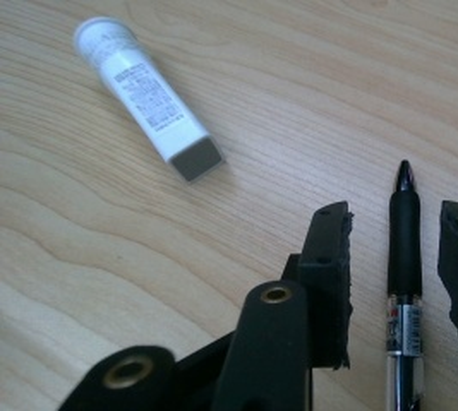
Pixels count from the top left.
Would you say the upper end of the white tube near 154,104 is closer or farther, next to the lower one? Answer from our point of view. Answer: Farther.
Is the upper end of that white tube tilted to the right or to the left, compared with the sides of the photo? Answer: Left.
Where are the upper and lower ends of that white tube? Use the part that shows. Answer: 86,21 and 209,170
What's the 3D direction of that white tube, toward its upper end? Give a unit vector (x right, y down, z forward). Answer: x=-0.53, y=-0.68, z=0.51
